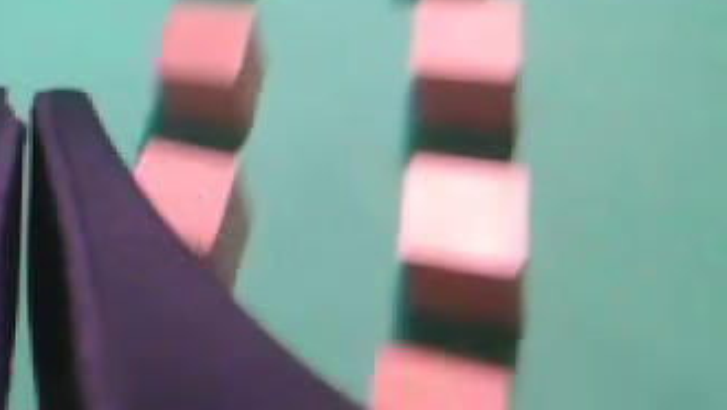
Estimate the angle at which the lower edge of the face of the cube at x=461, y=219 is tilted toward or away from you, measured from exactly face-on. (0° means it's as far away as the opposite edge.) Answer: Toward by 34 degrees.
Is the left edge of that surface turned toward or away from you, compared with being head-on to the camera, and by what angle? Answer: 0 degrees.
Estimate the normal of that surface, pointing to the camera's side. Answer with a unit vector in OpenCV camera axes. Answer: [-0.05, -0.56, -0.83]
